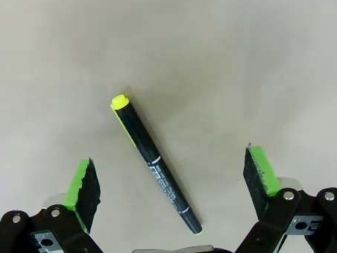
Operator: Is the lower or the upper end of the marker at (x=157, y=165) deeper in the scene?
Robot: Lower
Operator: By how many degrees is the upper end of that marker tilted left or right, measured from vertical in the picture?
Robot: Left by 31°
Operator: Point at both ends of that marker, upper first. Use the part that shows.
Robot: (x=116, y=96) and (x=199, y=233)
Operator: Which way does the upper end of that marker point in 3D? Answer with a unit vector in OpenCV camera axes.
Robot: [-0.42, -0.79, -0.44]
